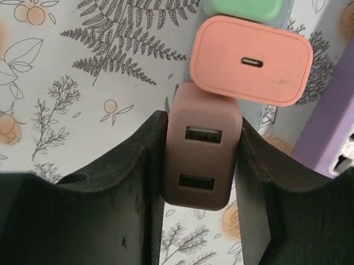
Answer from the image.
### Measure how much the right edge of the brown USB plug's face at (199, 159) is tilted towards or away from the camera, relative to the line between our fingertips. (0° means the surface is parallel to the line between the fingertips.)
1 degree towards

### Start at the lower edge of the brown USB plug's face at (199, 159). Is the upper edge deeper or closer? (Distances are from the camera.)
closer

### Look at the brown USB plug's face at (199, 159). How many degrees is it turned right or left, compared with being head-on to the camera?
2 degrees left

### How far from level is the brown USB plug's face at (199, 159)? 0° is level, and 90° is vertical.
5 degrees

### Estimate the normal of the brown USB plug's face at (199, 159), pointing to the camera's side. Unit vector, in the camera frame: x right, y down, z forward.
x=-0.10, y=0.33, z=-0.94

